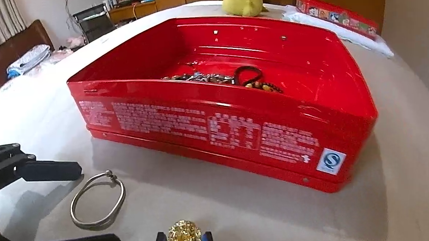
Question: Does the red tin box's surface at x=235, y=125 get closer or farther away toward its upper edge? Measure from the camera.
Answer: Closer

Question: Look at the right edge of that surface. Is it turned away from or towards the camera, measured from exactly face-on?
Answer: Towards

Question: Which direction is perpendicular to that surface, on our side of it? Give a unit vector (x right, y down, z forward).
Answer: [-0.33, 0.56, -0.76]

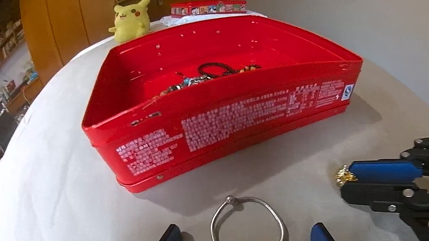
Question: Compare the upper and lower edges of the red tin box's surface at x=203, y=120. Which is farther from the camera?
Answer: Lower

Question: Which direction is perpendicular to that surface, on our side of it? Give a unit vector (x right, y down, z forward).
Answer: [0.38, 0.54, -0.76]

